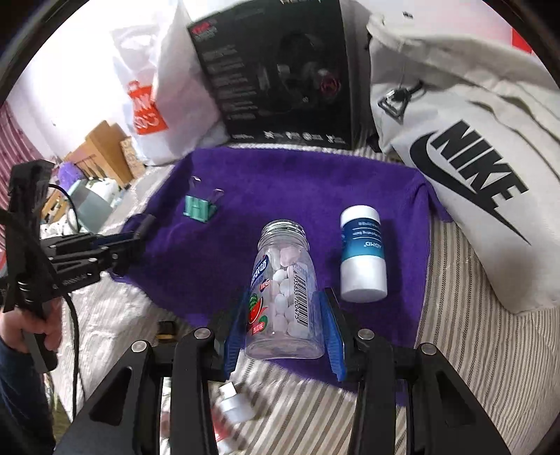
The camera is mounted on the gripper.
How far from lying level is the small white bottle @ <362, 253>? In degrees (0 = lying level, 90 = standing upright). 0°
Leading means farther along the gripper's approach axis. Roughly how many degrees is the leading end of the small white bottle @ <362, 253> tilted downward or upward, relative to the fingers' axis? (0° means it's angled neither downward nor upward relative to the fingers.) 45° upward
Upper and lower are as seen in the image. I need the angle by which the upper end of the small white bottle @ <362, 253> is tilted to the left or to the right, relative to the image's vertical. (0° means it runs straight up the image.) 3° to the left
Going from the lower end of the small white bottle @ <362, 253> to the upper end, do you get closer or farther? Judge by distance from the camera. farther
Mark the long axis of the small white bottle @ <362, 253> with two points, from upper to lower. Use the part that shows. <358, 205> and <364, 302>
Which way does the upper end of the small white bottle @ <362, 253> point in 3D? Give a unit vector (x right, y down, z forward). [0.13, -0.83, 0.54]
